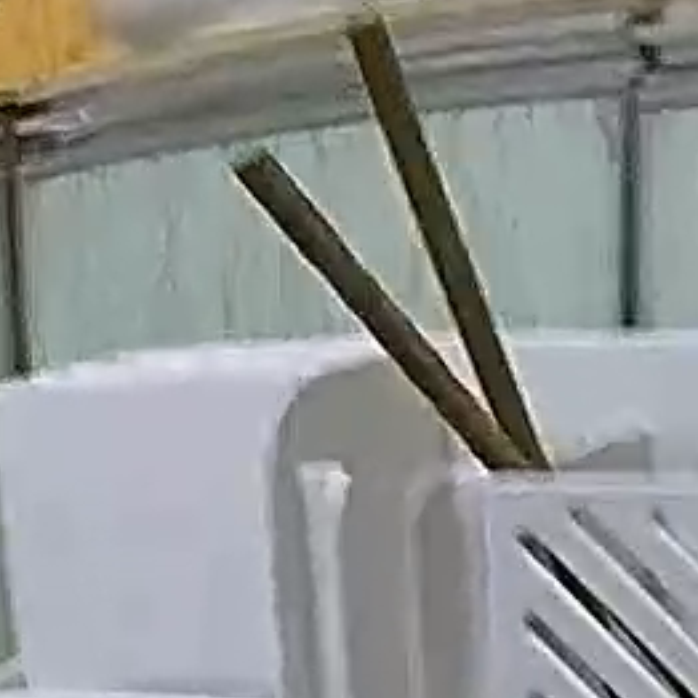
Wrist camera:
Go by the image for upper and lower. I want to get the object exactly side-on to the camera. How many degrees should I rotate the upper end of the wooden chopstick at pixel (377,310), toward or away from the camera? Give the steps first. Ends: upper (243,152); lower (512,472)
Axis, lower to upper (right, down, forward): x=-0.65, y=-0.75, z=-0.12
Result: Turn it 6° away from the camera.
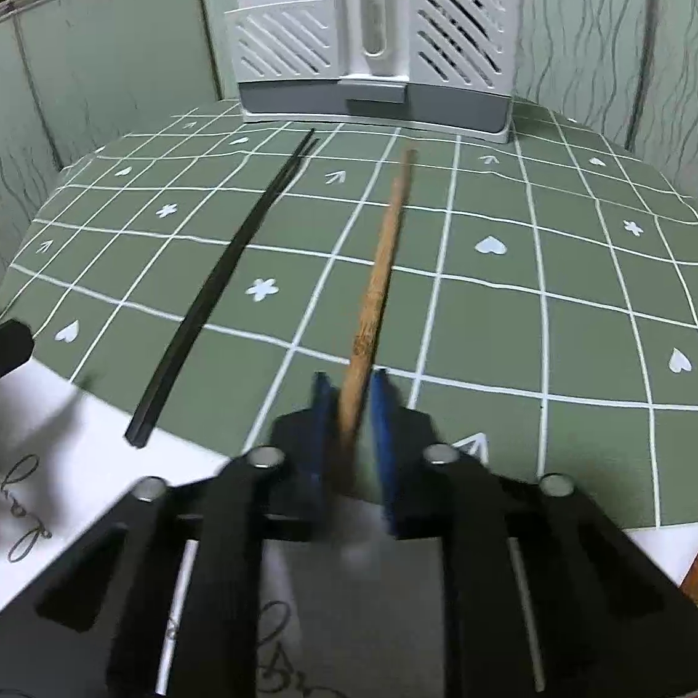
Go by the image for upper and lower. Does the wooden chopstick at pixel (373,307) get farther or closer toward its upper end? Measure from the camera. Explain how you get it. Ends: upper (407,147); lower (335,465)
Axis, lower to upper (right, down, forward): x=0.21, y=-0.82, z=0.54
Result: Farther.
